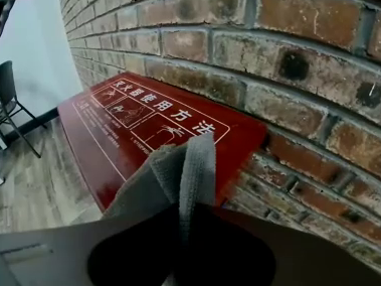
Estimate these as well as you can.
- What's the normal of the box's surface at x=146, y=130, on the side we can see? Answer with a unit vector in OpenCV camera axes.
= [-0.06, -0.68, -0.73]
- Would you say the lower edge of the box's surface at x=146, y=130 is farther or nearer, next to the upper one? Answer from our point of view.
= nearer
